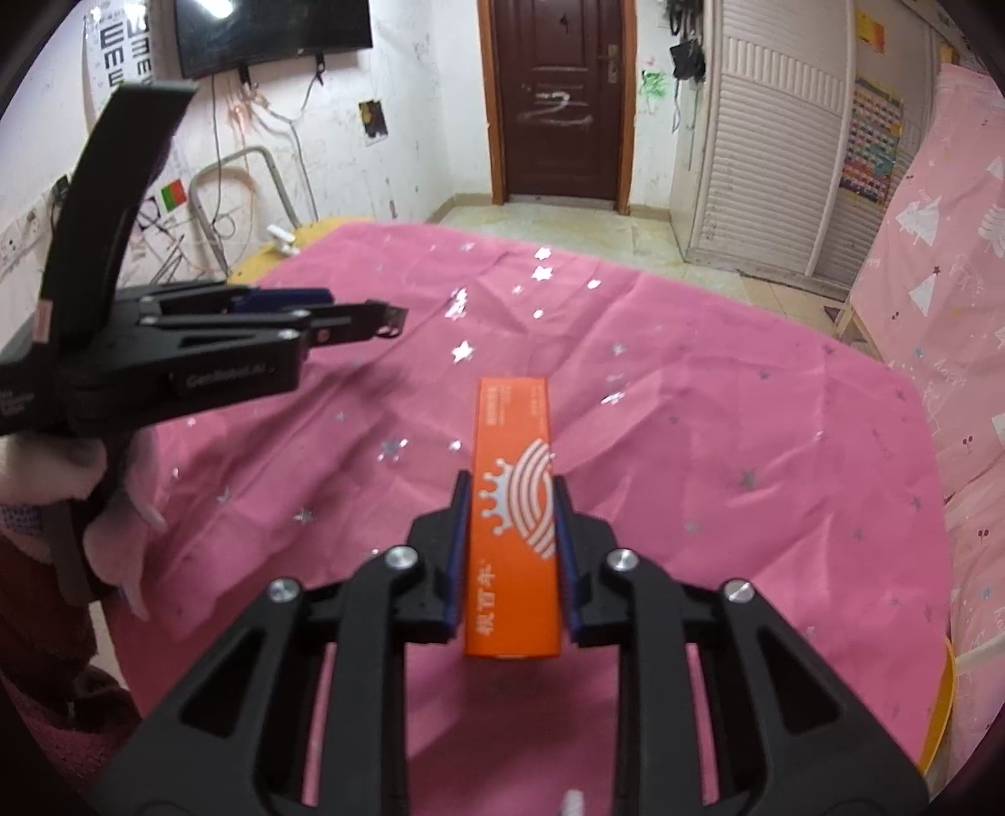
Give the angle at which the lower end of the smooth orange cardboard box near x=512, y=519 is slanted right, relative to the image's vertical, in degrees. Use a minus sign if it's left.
1

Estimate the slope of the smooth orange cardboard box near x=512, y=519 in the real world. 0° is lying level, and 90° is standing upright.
4°.

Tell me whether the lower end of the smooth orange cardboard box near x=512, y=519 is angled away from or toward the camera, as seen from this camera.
Toward the camera.

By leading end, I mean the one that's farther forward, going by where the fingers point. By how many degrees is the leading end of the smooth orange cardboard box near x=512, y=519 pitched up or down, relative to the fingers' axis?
Up by 36°.

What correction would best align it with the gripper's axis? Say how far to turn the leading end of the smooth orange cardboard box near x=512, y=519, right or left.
Turn it right by 1°.

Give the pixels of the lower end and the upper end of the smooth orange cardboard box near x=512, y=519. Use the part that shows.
x=514, y=657 and x=509, y=378

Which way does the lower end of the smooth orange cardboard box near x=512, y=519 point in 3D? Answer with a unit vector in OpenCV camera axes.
x=0.00, y=0.79, z=-0.61

